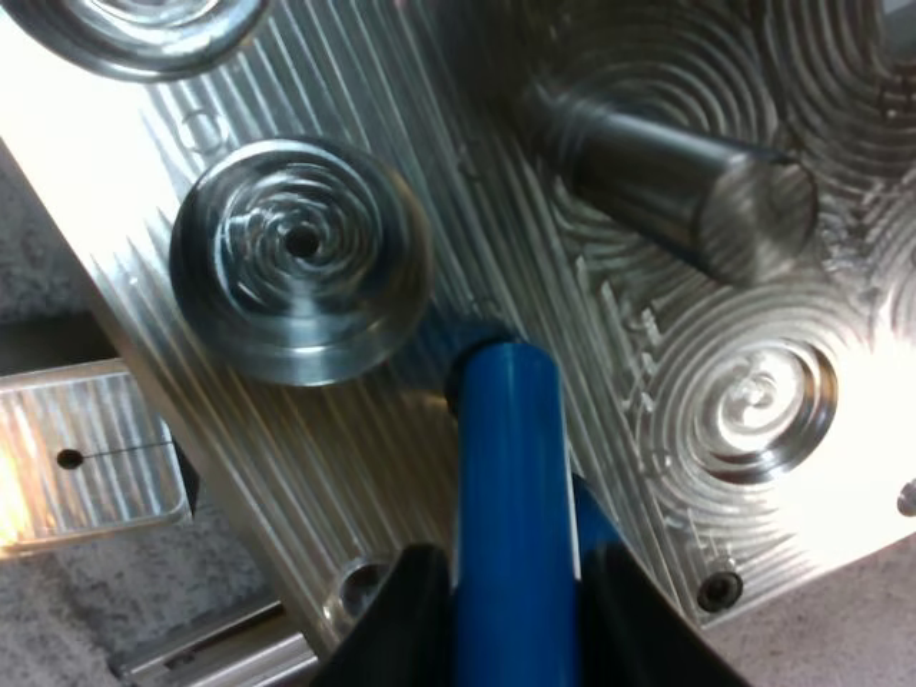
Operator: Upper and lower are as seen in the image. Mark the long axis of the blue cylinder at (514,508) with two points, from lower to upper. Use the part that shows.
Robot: (517,686) and (511,343)
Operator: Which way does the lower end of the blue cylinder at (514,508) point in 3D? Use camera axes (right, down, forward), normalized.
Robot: (-0.04, 0.58, -0.82)
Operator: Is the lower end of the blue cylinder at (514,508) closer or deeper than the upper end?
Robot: closer
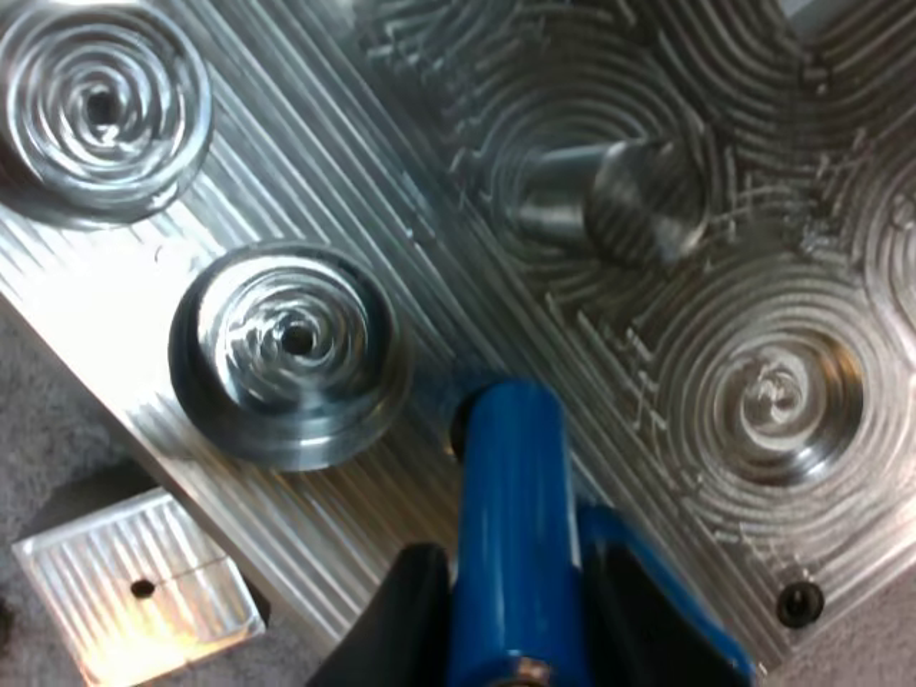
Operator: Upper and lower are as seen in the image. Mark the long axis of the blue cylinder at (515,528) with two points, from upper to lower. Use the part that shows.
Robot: (506,381) and (524,686)
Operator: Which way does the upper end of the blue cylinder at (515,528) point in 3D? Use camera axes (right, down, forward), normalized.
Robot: (0.03, -0.35, 0.94)
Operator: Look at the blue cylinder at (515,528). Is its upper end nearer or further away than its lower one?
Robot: further away
